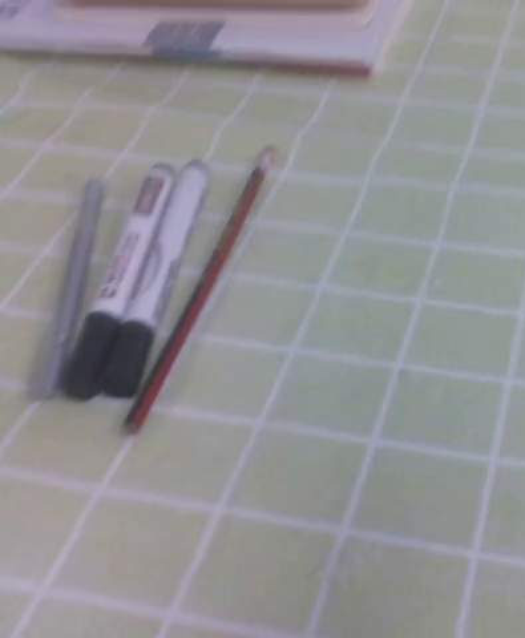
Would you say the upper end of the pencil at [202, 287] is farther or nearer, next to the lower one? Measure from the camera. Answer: Farther
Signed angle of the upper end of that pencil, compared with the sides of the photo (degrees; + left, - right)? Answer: -27
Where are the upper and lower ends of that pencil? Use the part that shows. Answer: [273, 147] and [128, 432]
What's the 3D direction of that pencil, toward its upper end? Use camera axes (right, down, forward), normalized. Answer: (0.29, -0.71, 0.64)
